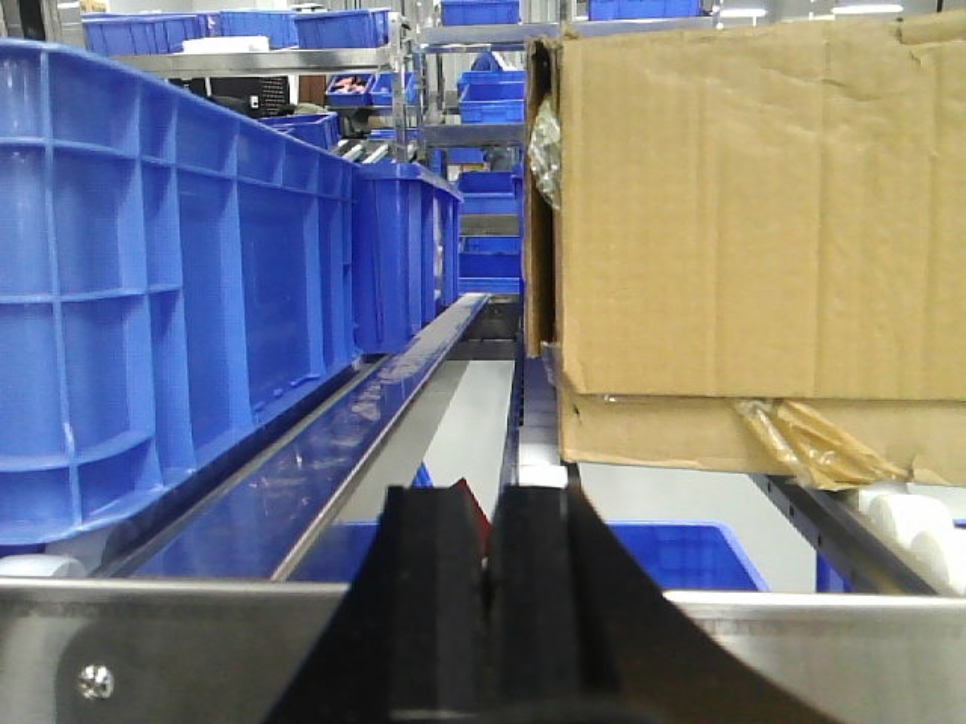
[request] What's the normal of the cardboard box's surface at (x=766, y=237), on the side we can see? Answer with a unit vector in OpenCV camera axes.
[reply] (-0.18, 0.15, -0.97)
